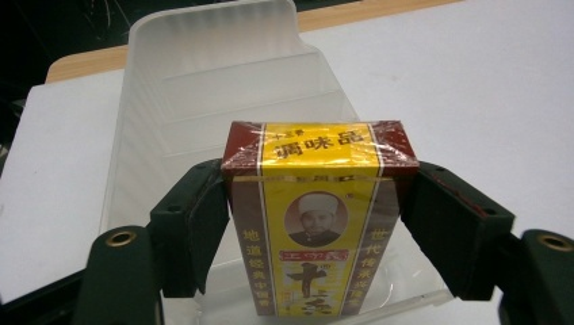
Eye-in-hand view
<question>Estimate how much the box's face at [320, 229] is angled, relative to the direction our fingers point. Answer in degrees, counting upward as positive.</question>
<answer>-20</answer>
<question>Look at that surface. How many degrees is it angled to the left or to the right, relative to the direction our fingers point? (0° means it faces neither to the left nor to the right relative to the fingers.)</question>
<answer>1 degree to the right.</answer>
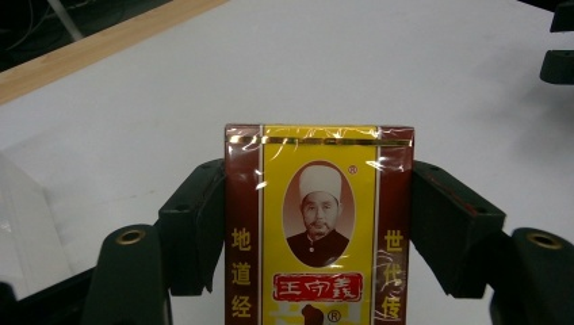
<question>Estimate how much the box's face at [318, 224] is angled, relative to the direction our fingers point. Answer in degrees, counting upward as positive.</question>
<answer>16</answer>
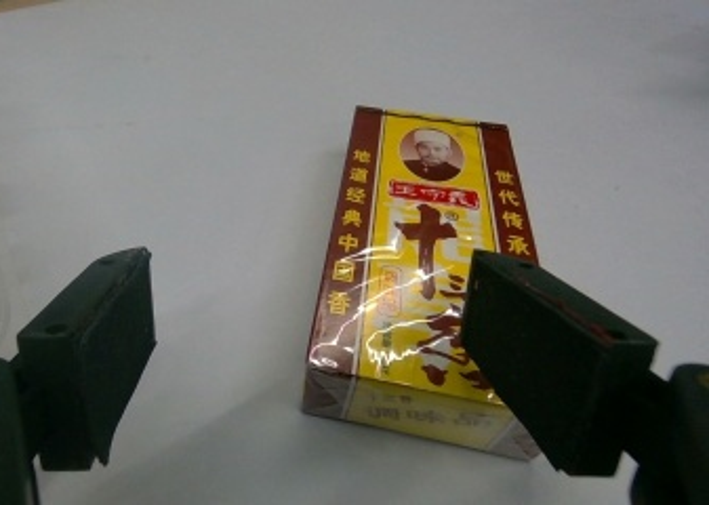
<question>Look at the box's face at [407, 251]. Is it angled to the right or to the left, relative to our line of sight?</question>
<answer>To the right.</answer>
